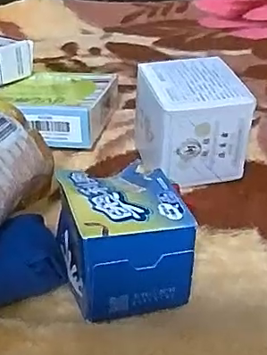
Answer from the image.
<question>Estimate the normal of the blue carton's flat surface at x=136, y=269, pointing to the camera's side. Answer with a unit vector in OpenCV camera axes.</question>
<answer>(0.27, 0.35, -0.90)</answer>
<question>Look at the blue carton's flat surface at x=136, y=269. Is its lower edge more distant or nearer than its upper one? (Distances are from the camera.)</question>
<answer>More distant</answer>
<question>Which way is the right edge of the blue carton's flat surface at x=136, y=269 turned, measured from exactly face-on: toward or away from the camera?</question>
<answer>Away</answer>
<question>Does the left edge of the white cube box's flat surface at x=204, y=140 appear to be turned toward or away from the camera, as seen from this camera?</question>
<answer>Toward</answer>
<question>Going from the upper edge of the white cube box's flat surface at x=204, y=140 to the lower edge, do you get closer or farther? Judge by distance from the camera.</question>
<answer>Farther</answer>
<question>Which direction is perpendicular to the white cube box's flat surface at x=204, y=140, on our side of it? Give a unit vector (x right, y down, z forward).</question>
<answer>(0.24, 0.58, -0.78)</answer>
